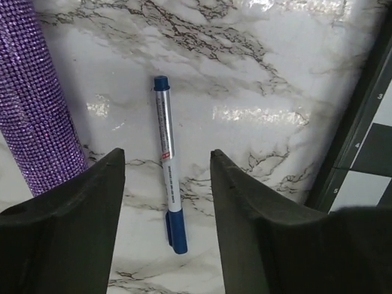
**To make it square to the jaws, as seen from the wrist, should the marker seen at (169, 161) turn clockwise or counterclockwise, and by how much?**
turn it 5° clockwise

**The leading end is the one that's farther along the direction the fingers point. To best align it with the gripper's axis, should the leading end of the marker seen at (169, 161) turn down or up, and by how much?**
turn it 61° down

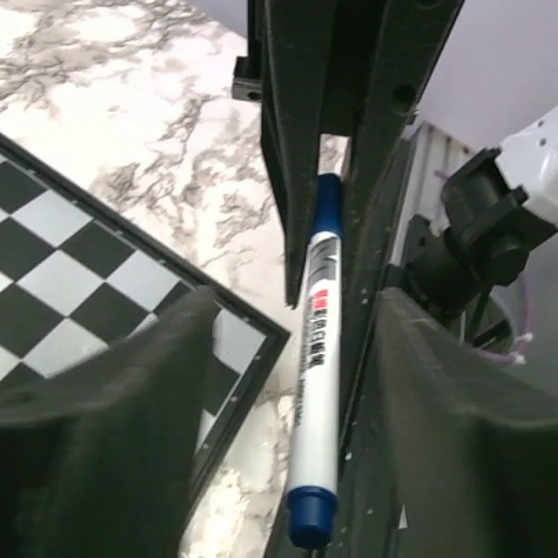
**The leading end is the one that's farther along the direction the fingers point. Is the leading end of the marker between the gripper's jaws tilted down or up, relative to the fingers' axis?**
down

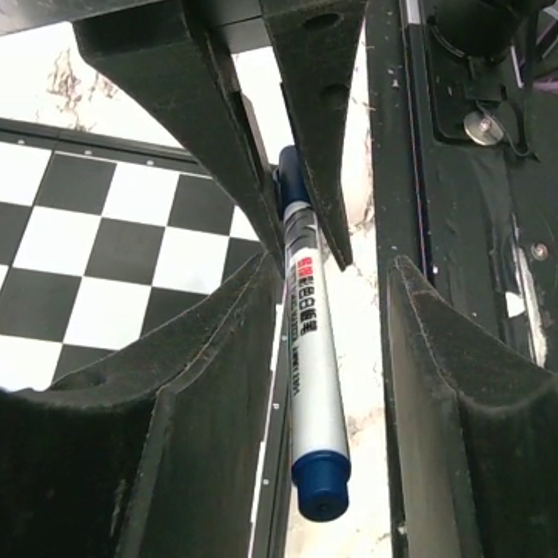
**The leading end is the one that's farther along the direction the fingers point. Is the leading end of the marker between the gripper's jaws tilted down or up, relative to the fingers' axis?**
down

